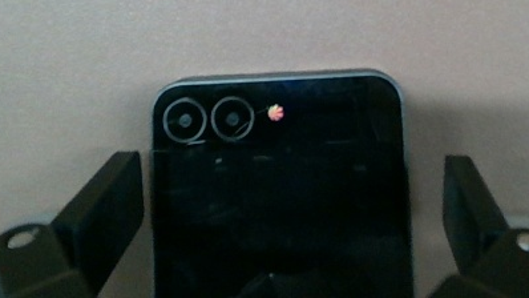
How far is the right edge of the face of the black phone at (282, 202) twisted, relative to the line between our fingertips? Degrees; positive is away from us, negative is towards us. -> 3
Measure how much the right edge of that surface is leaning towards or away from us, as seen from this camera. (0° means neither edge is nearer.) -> Towards us by 2 degrees
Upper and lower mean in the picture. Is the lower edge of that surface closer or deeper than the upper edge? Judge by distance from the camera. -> Deeper
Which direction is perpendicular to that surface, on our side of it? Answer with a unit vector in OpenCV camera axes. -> [-0.07, 0.23, -0.97]
